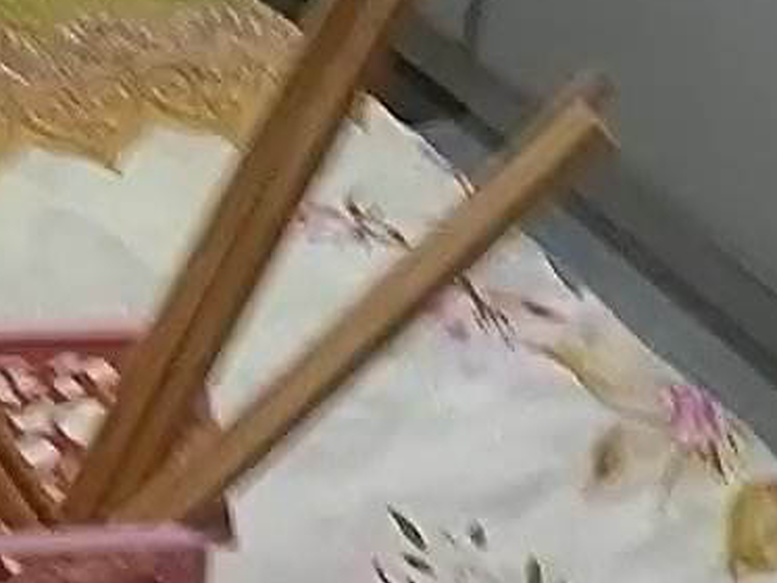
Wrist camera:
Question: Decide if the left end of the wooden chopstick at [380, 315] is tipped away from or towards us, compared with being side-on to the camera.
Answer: Away

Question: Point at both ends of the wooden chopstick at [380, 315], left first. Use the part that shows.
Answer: [143, 532] and [613, 95]

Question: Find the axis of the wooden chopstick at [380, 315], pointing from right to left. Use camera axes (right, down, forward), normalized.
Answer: (-0.64, 0.60, 0.47)

